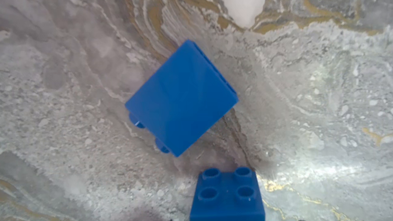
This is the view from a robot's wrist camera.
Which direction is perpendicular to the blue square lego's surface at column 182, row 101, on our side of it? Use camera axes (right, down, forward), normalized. [-0.15, 0.27, -0.95]
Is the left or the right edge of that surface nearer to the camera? right
